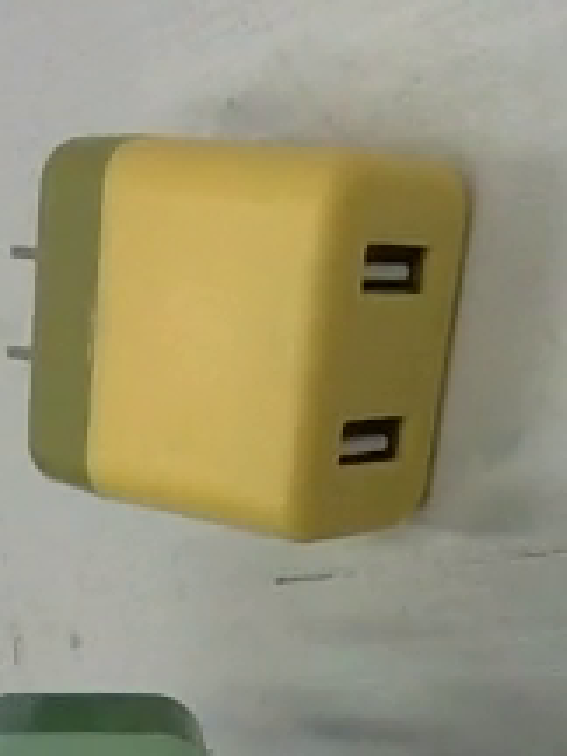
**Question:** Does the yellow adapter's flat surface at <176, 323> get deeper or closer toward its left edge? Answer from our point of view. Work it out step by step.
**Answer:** Normal (right, down, forward): x=-0.62, y=0.03, z=-0.79
Result: deeper

